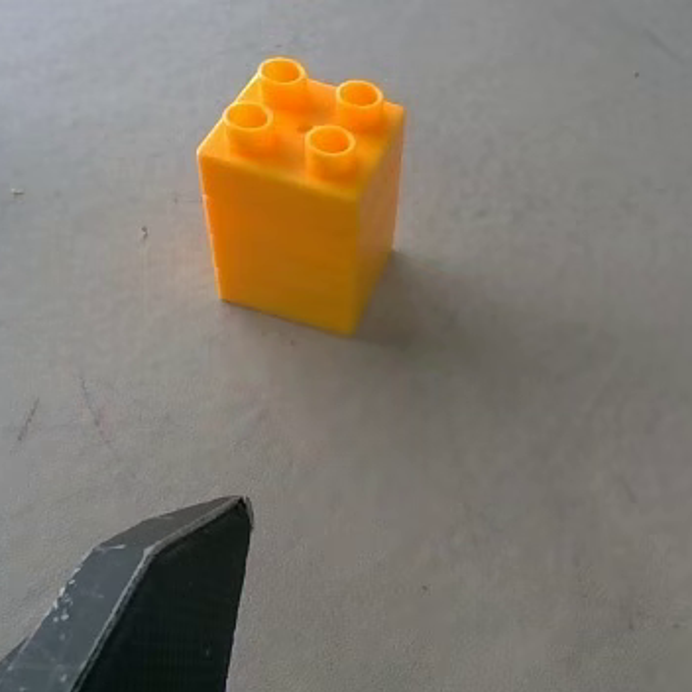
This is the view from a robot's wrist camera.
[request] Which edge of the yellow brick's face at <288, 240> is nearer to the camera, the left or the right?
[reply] Right.
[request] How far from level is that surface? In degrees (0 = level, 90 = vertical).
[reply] 87 degrees.
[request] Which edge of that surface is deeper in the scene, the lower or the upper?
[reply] Lower.
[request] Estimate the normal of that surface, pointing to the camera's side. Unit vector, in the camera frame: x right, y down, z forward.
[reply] x=-0.29, y=0.68, z=-0.67
